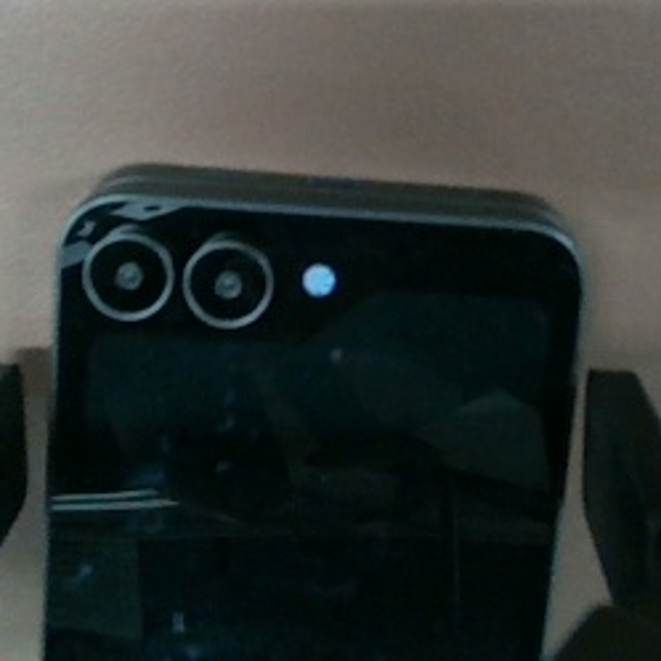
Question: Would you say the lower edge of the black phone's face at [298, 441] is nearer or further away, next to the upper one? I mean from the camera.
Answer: Further away.

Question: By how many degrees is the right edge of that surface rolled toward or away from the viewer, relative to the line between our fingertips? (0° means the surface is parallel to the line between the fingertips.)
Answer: 2° away.

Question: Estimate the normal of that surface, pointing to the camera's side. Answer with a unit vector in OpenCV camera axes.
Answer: [0.00, 0.38, -0.92]

